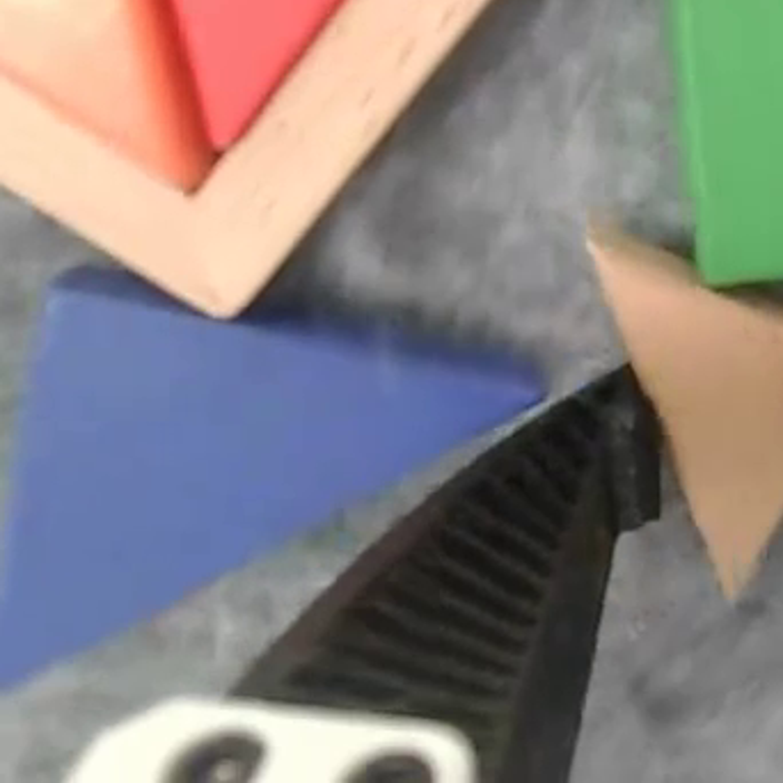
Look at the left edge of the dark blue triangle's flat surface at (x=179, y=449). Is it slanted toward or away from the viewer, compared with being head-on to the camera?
away
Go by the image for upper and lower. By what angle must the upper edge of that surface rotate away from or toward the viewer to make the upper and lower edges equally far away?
turn it 34 deg away from the viewer
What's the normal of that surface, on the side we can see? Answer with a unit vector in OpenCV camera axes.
x=-0.13, y=0.51, z=-0.85
